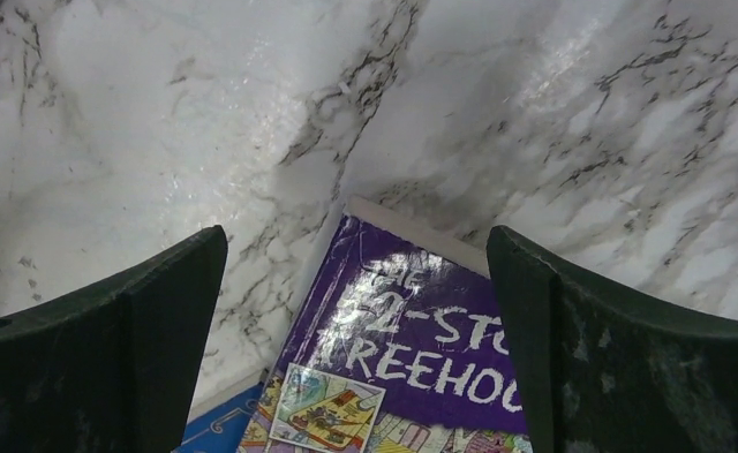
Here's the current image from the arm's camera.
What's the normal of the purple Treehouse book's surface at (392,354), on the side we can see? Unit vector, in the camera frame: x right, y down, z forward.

(-0.09, 0.37, -0.93)

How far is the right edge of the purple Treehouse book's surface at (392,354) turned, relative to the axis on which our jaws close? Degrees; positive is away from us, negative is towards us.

-4

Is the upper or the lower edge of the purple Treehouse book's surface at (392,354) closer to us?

The upper edge.

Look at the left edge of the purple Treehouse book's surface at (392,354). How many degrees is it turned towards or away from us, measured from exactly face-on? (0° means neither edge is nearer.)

Away from us by 3°.

